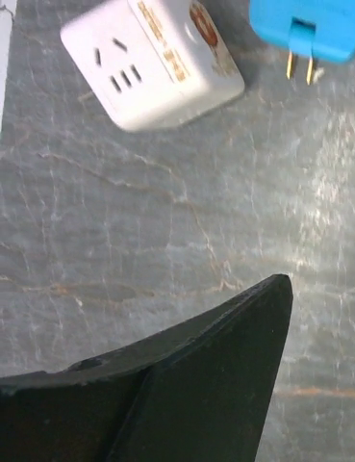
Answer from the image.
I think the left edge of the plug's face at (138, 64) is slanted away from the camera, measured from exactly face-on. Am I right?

yes

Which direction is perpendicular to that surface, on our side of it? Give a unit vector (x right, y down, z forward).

x=-0.49, y=0.29, z=-0.82

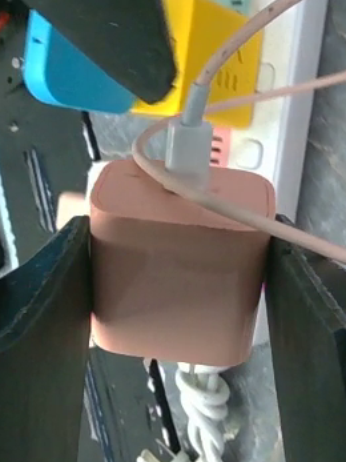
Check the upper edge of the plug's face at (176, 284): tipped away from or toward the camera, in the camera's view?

toward

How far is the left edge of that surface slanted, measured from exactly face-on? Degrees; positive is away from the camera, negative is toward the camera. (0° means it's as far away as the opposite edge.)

9

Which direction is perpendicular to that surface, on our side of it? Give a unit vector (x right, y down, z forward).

x=-0.12, y=0.54, z=-0.83

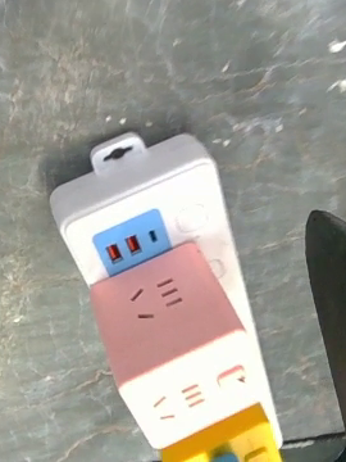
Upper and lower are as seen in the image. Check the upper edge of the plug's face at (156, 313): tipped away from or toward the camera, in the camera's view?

away

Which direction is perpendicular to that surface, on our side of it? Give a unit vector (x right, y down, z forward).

x=-0.24, y=-0.67, z=-0.71

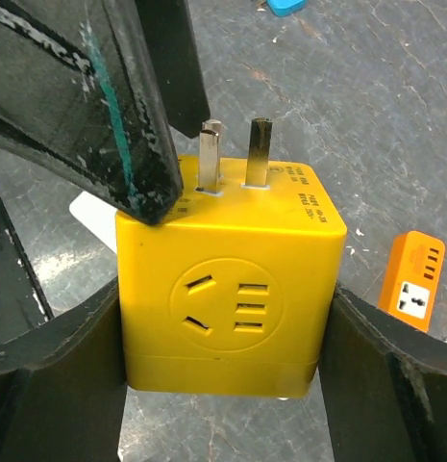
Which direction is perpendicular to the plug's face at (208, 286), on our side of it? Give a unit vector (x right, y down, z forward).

x=0.01, y=0.43, z=-0.90

